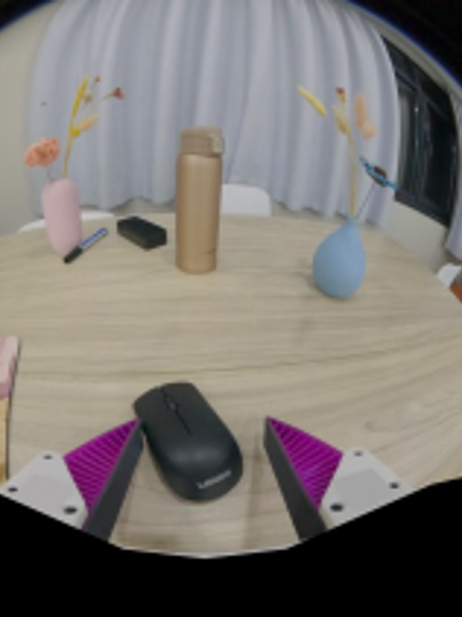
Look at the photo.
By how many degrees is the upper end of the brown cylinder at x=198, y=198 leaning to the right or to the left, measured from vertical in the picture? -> Right by 2 degrees.
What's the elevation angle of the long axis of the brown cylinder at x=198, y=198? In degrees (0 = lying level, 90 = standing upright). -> 88 degrees.
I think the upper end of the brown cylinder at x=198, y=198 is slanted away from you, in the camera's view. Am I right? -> No.
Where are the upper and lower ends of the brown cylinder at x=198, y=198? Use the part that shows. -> x=201, y=126 and x=195, y=273
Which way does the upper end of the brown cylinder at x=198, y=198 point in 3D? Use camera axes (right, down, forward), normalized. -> x=0.11, y=-0.80, z=-0.59
